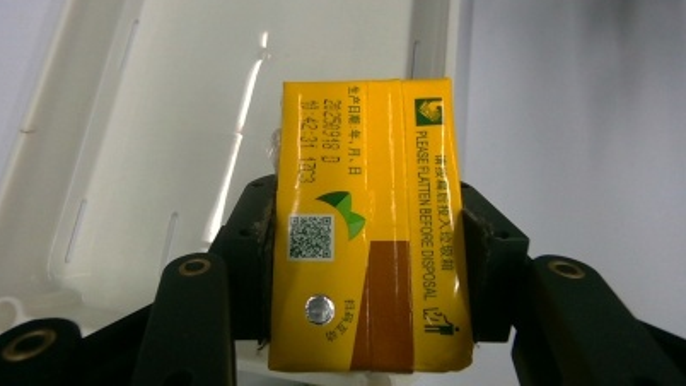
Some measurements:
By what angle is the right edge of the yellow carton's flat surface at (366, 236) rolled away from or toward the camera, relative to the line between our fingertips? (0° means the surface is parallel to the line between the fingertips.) toward the camera by 2 degrees
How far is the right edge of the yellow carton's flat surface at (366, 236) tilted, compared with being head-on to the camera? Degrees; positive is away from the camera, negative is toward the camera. 5
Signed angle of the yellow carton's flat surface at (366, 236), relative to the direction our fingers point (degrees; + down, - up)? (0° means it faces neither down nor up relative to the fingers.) -33
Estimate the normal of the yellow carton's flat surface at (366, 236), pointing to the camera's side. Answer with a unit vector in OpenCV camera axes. (0.02, -0.22, -0.98)
